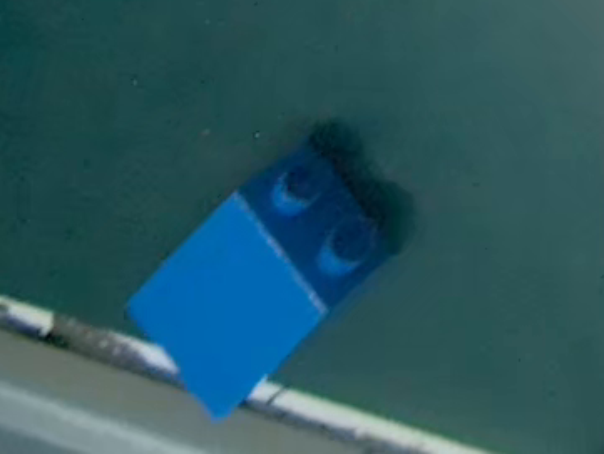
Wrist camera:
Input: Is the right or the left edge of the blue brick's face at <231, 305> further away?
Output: The left edge
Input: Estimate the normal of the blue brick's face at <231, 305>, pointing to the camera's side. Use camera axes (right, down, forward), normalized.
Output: (-0.69, 0.47, -0.55)
